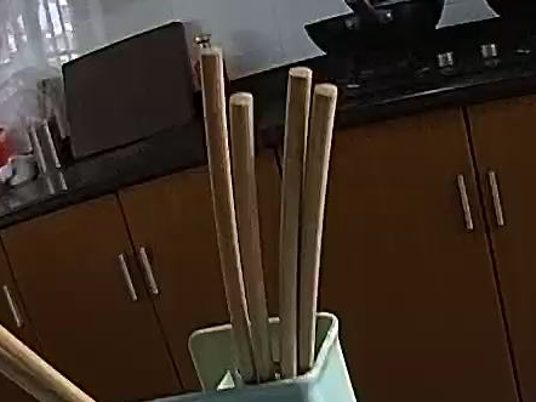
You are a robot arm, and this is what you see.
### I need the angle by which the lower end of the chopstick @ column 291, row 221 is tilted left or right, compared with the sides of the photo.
2 deg left

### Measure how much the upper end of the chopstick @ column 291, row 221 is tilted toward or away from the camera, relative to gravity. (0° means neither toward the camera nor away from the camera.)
24 deg toward

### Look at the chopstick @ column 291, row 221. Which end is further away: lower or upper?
lower

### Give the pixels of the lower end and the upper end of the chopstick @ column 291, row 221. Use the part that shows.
column 290, row 377 and column 300, row 67

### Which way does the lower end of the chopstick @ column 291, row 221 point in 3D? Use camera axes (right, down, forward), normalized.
(0.00, 0.84, 0.54)

